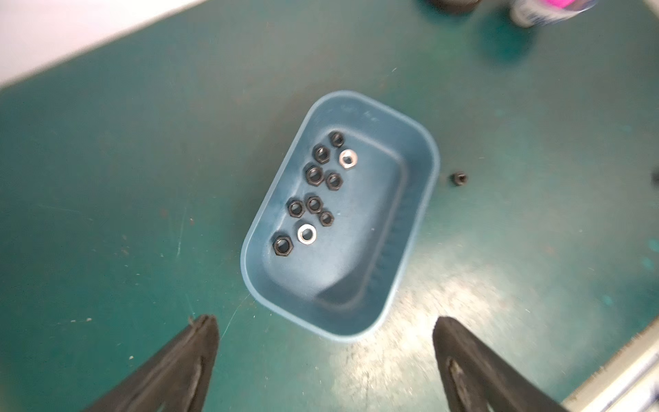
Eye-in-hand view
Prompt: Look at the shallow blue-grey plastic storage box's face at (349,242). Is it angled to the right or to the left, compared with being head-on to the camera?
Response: Right.

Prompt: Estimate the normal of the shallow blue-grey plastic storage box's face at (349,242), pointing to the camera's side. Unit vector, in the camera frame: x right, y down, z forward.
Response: (0.08, -0.15, -0.98)

